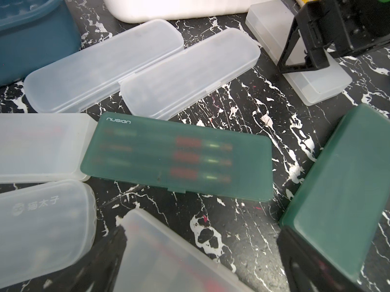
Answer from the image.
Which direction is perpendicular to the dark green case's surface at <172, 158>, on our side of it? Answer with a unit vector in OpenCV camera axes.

x=0.01, y=-0.35, z=-0.94

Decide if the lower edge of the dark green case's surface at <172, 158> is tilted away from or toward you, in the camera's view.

toward me

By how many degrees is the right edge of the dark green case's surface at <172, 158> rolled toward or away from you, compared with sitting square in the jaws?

away from me by 4°

